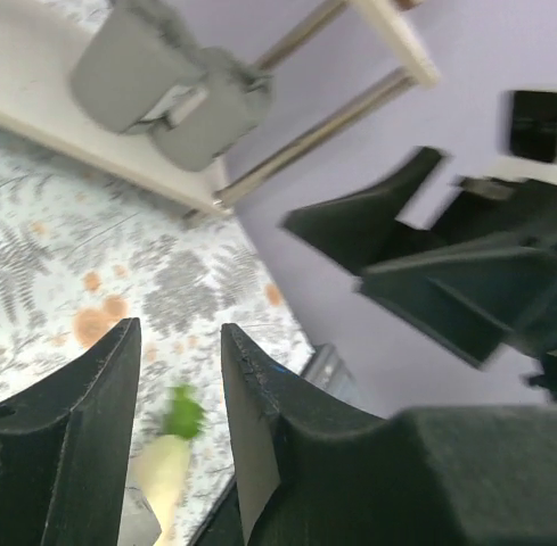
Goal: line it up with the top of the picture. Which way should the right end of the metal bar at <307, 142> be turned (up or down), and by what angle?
Turn it 34° down
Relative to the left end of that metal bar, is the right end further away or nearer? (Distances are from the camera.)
Nearer
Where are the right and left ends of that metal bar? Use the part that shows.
<410, 73> and <220, 201>
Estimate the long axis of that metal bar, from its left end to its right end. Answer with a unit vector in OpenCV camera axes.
(0.78, -0.38, -0.50)
